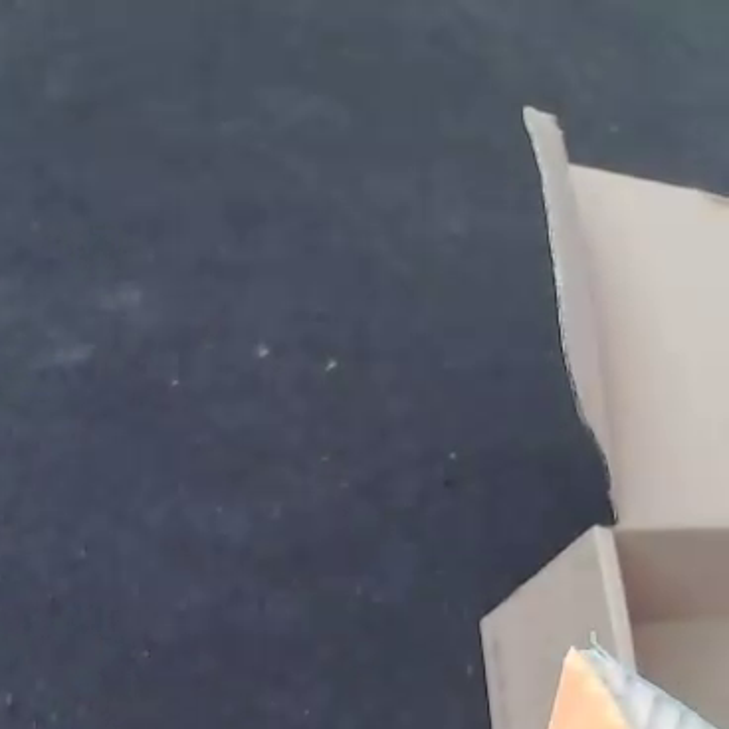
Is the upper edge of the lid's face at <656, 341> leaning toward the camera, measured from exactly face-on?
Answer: no
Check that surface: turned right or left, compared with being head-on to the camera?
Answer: right
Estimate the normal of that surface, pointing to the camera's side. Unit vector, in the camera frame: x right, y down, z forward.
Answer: x=0.32, y=-0.45, z=-0.84
